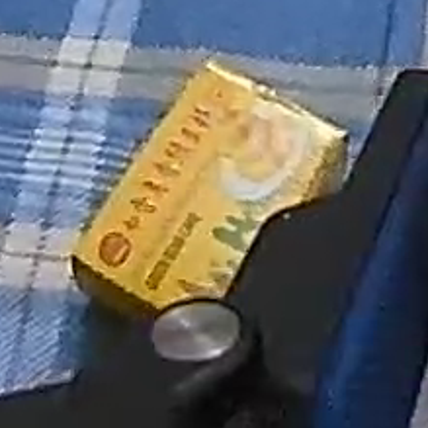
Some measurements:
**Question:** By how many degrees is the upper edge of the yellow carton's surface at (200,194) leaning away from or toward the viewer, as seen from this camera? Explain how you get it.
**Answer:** Normal (right, down, forward): (-0.07, -0.42, -0.90)
Result: away by 26 deg

